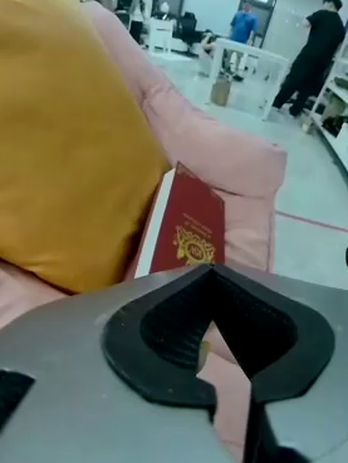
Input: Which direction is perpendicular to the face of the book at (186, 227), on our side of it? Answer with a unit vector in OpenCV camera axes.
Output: x=0.65, y=-0.28, z=-0.70
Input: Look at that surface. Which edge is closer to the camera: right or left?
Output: Left.
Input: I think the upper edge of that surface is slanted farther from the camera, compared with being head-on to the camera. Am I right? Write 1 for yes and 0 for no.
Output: 1
